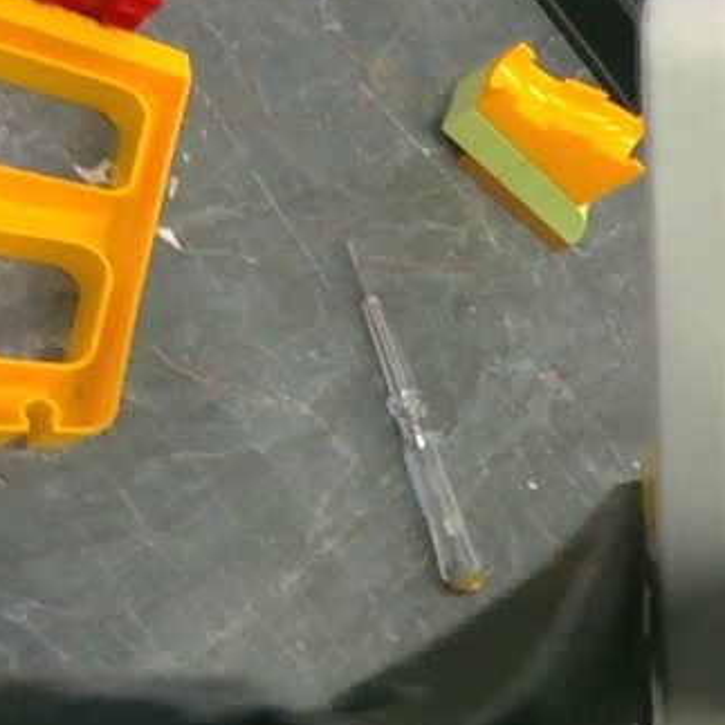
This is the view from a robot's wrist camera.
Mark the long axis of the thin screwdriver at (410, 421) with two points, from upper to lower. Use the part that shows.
(350, 243) and (469, 594)
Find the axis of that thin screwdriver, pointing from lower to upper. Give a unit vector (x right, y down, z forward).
x=-0.30, y=-0.94, z=0.14
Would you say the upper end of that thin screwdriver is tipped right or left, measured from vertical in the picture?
Left.
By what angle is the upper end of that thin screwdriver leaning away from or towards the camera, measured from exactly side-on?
Away by 4 degrees.
